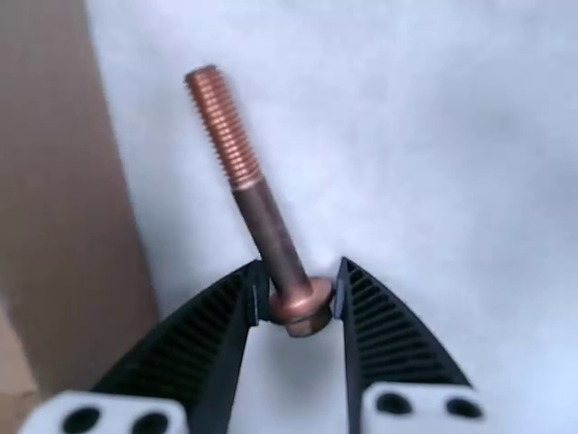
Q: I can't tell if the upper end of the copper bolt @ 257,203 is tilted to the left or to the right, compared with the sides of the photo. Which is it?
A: left
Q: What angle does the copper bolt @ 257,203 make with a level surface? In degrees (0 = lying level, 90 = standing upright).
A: 8 deg
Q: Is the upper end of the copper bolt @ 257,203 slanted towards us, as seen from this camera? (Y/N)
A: Y
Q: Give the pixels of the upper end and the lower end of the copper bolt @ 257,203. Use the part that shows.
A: 199,68 and 313,333
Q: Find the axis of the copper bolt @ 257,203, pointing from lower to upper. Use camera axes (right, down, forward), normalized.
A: x=-0.37, y=-0.90, z=-0.23
